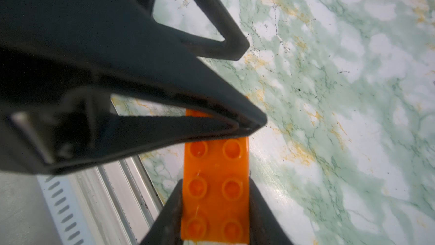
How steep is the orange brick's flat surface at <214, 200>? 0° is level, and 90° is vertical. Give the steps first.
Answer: Normal (right, down, forward): x=-0.05, y=-0.04, z=-1.00
Up: x=-0.04, y=0.01, z=-1.00
Result: 3°
